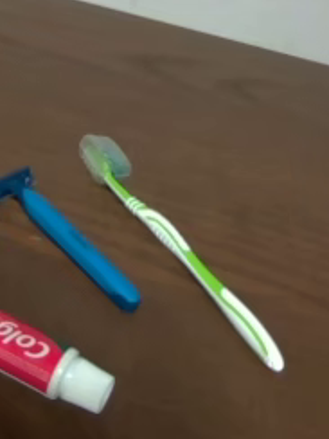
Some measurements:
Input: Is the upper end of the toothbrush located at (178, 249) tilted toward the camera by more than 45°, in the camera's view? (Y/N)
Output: N
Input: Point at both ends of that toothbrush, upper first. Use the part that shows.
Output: (81, 139) and (284, 366)
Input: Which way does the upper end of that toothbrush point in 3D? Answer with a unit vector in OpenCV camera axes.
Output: [-0.59, -0.64, 0.49]
